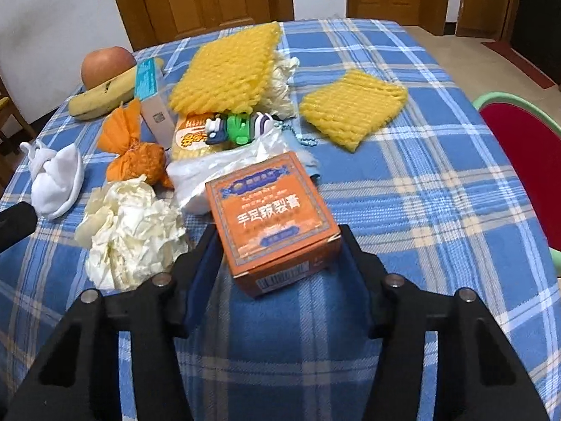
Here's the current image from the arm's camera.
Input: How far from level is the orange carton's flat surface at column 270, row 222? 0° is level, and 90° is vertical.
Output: 2°
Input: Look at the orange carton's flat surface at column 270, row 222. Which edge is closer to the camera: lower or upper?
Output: the lower edge
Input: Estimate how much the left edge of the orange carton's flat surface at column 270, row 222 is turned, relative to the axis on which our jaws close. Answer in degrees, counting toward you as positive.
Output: -5
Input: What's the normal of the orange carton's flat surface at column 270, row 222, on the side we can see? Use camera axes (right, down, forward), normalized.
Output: x=-0.08, y=-0.49, z=-0.87
